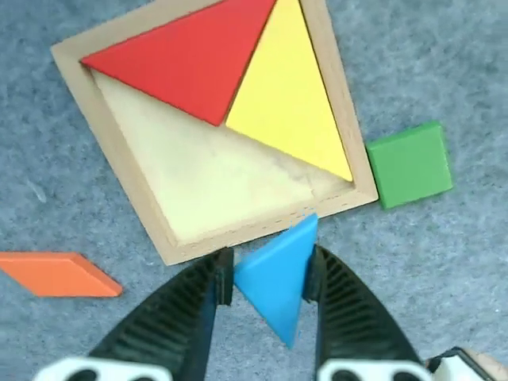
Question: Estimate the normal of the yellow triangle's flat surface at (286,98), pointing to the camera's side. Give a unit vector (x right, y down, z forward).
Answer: x=-0.05, y=0.35, z=-0.93

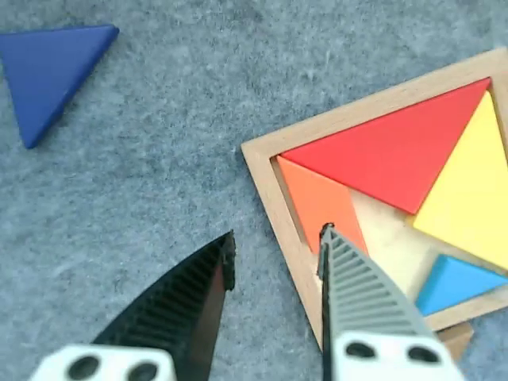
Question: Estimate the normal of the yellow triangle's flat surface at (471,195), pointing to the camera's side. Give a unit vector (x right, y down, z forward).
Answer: x=0.04, y=0.19, z=-0.98

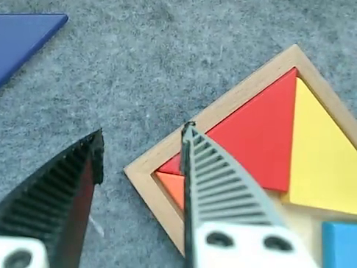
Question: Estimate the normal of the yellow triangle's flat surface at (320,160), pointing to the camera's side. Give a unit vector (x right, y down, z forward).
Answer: x=0.24, y=-0.07, z=-0.97

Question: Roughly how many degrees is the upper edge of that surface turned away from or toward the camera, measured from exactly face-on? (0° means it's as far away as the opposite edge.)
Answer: away by 1 deg

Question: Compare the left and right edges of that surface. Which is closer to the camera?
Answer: left

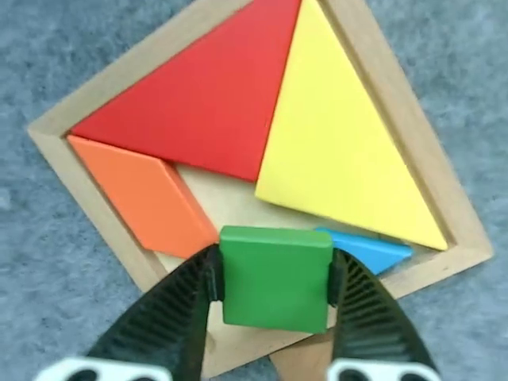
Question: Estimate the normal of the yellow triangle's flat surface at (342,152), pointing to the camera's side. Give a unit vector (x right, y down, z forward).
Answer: x=-0.13, y=0.25, z=-0.96

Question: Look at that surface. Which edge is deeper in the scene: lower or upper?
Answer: lower

